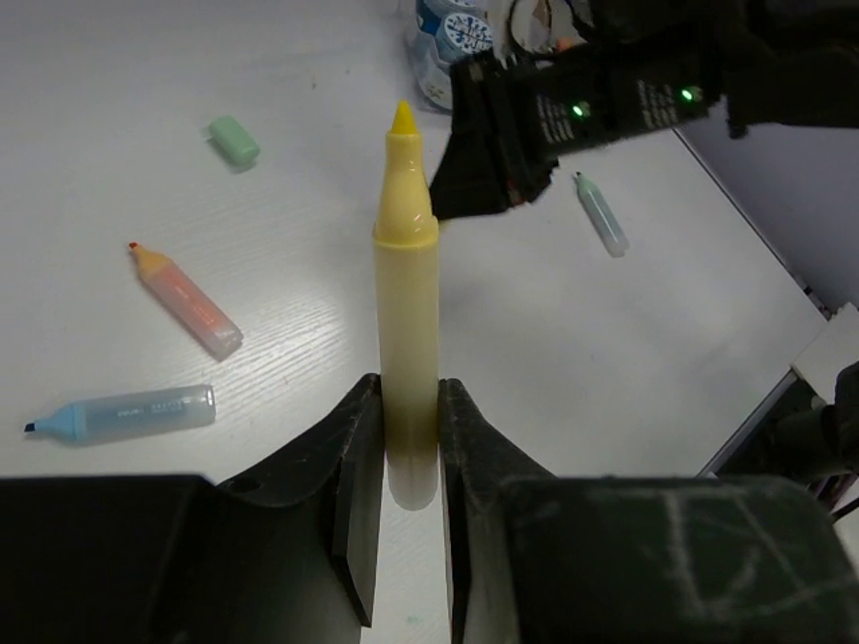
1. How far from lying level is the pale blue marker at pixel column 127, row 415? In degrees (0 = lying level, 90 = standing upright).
2 degrees
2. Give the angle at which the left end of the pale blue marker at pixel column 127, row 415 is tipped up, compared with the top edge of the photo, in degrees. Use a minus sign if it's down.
-8
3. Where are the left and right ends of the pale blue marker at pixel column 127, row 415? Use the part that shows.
column 24, row 430 and column 214, row 403
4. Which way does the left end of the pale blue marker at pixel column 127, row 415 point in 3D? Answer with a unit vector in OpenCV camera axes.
x=-0.88, y=0.08, z=-0.46
